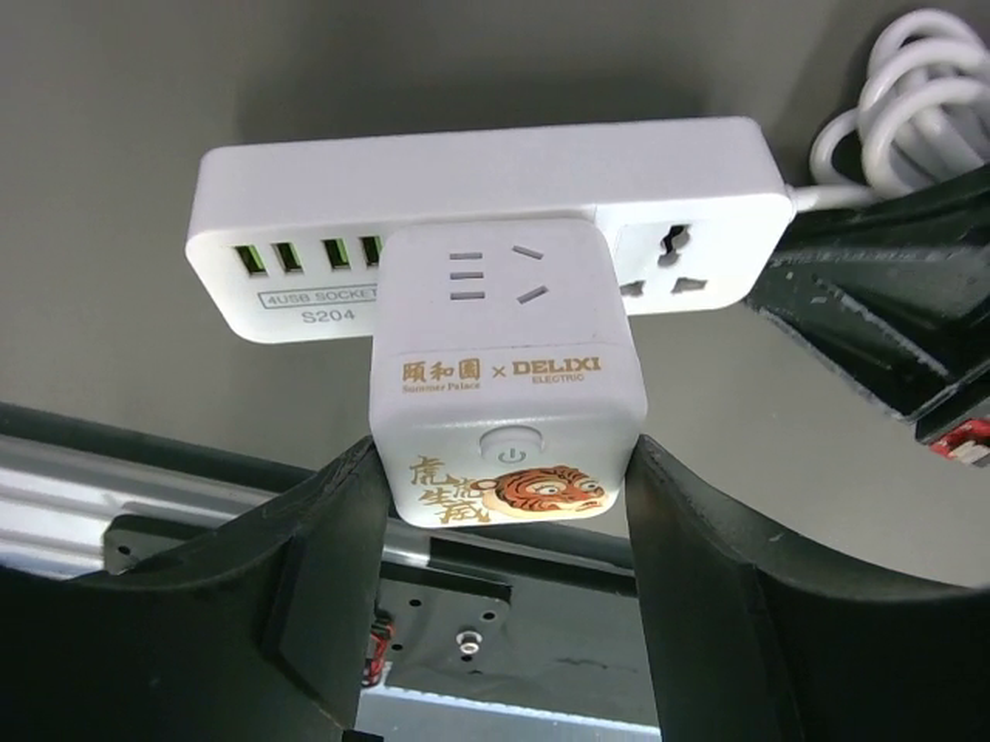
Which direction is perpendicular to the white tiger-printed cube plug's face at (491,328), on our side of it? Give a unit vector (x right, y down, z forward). (0.00, -0.54, -0.84)
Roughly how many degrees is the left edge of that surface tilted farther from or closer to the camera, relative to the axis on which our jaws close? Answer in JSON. {"direction": "closer", "degrees": 2}
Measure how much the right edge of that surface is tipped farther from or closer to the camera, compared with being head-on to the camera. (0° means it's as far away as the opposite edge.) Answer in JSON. {"direction": "none", "degrees": 0}
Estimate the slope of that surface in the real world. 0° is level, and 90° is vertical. 66 degrees
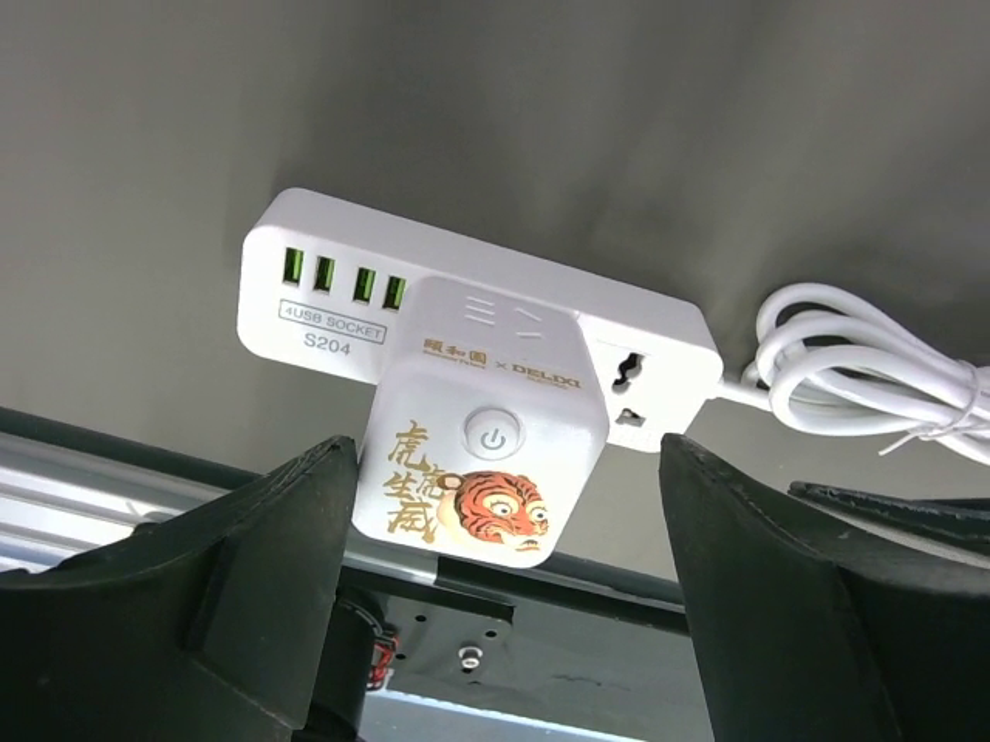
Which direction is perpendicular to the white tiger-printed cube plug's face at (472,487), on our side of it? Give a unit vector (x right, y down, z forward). (0.04, 0.42, -0.91)
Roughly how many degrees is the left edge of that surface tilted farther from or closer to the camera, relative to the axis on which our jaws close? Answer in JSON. {"direction": "closer", "degrees": 4}
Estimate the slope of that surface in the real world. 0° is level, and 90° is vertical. 10 degrees
